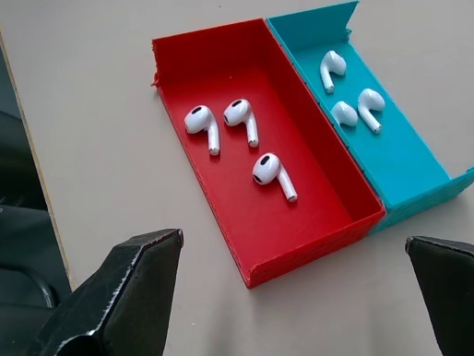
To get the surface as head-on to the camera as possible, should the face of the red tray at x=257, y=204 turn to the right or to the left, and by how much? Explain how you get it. Normal (right, down, forward): x=0.03, y=-0.53, z=-0.84
Result: Turn it 5° left
